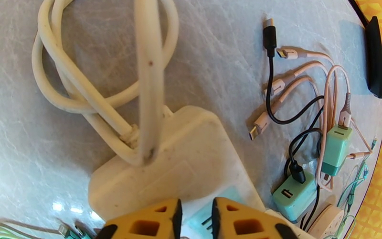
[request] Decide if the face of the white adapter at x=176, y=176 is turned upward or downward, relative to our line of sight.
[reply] Downward.
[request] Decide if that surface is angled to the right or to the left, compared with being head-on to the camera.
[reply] To the right.
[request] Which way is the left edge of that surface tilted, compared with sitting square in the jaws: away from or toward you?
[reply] Toward me.
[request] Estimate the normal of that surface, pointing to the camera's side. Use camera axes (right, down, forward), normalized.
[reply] [0.37, 0.21, -0.90]
